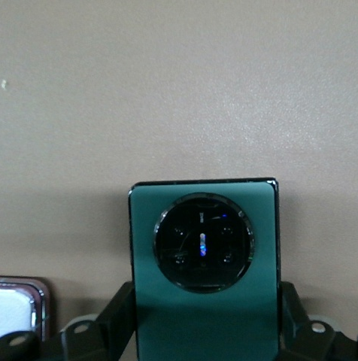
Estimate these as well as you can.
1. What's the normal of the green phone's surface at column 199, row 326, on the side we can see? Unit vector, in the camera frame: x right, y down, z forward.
(-0.19, 0.06, -0.98)
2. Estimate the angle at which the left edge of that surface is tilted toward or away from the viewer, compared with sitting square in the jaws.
1° away from the viewer.
